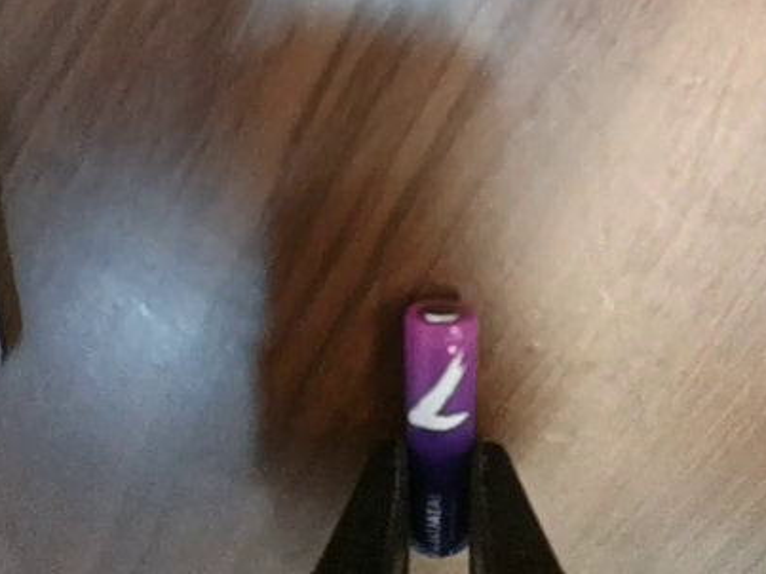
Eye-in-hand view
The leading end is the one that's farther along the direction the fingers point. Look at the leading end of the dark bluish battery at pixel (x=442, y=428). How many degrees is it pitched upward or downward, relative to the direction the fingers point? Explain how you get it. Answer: Ends: upper (x=444, y=301); lower (x=439, y=556)
Axis, lower to upper (right, down, forward): [0.00, -0.95, -0.33]
Fingers: [0.08, -0.61, 0.79]
Result: 71° upward
